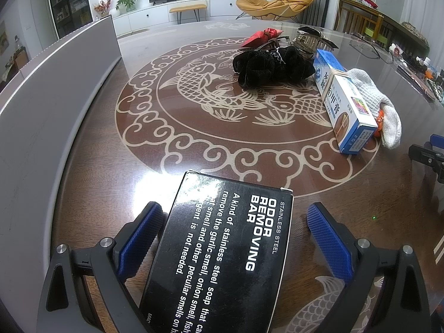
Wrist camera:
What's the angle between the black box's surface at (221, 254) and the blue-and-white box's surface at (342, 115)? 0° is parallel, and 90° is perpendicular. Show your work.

Normal (right, down, forward): (-0.01, -0.56, -0.83)
Other normal: (-0.99, -0.09, 0.11)
Result: 88°

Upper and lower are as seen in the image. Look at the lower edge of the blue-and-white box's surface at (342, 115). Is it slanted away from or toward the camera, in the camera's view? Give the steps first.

Normal (right, down, forward): (-0.99, -0.09, 0.11)
Result: Toward

